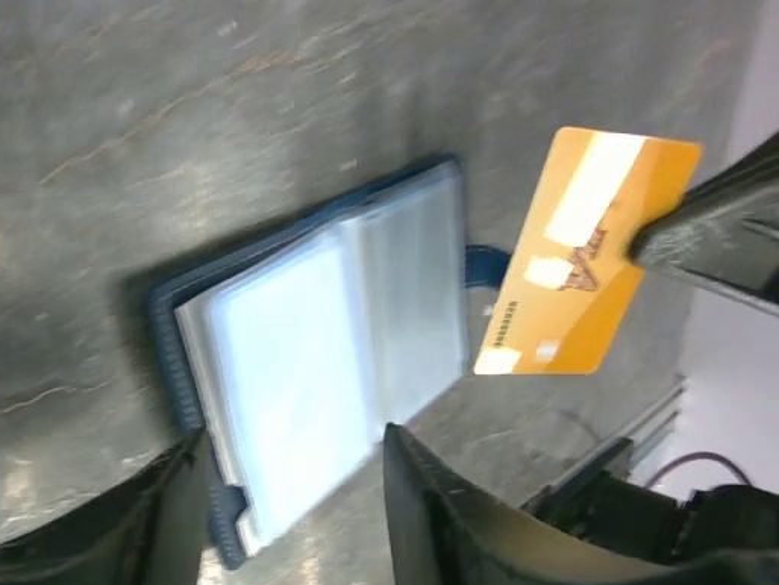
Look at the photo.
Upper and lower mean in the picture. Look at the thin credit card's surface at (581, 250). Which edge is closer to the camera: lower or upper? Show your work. Normal (right, down, forward): x=0.32, y=0.45, z=-0.83
Result: the upper edge
